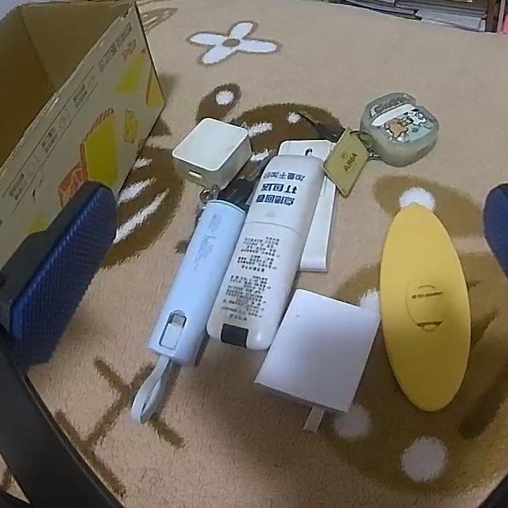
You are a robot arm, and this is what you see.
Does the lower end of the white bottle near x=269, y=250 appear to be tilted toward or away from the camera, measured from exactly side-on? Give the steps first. Ends: lower x=239, y=347; upper x=299, y=151
Axis, upper to lower (right, down, forward): [-0.29, 0.90, -0.33]
Result: Toward the camera.
